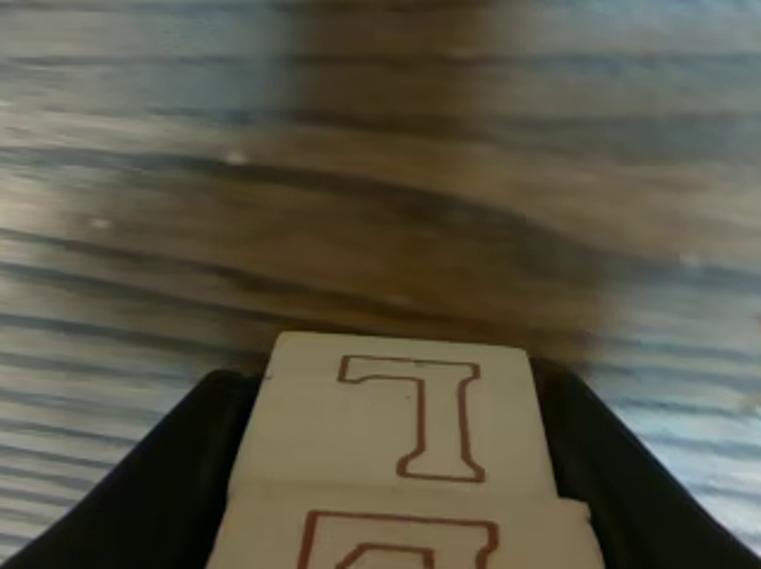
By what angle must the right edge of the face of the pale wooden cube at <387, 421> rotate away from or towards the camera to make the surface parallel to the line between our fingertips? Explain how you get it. Normal (right, down, forward): (0.05, -0.86, -0.51)
Line between the fingertips: (1.00, 0.01, 0.01)
Result: turn it 2° towards the camera
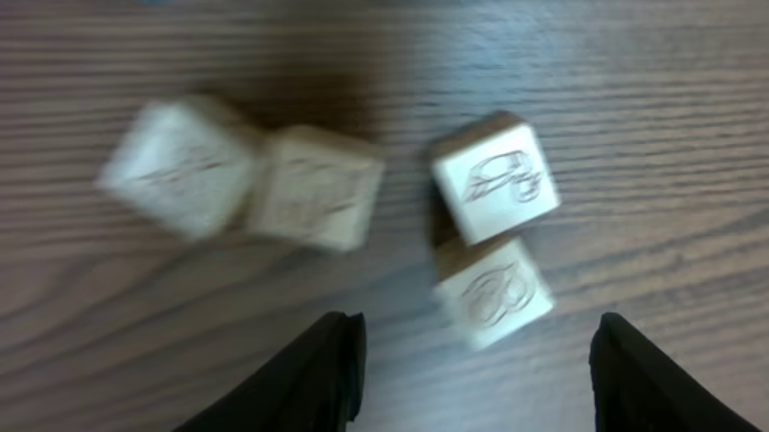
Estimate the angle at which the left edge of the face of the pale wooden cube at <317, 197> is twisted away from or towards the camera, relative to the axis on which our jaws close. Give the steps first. Normal (right, down, forward): (-0.04, 0.28, -0.96)
Line between the fingertips: (0.99, 0.02, -0.16)
Result: 7° towards
